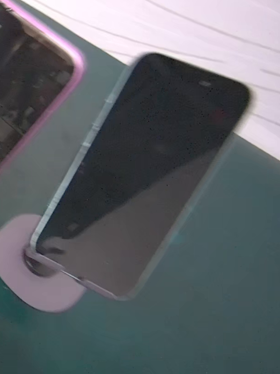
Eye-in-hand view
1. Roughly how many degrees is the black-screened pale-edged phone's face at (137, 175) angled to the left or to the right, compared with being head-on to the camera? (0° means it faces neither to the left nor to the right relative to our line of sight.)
26° right.
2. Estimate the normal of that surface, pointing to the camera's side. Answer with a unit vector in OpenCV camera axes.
(0.44, -0.04, -0.90)
